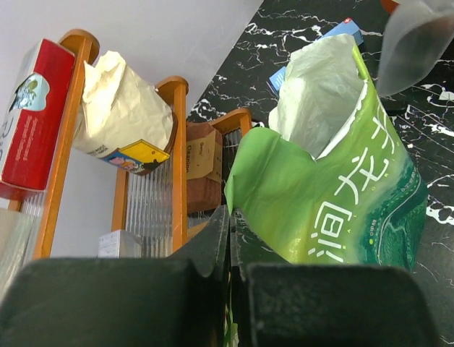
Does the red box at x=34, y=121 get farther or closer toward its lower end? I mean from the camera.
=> closer
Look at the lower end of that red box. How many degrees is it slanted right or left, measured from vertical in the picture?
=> left by 14 degrees
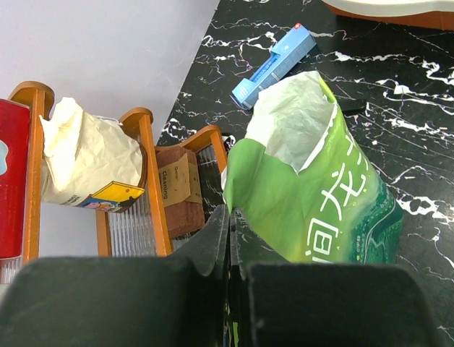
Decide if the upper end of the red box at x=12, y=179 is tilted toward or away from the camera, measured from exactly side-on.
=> away from the camera
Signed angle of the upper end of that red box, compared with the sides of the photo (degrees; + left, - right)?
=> -2
